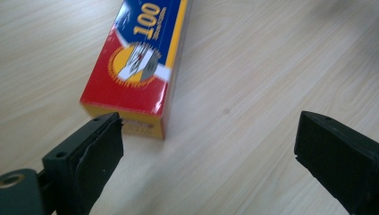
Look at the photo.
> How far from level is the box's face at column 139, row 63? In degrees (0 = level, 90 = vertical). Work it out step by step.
Normal (right, down, forward): [0.08, -0.39, -0.92]
Up: [0.12, -0.42, -0.90]
Result: 3°
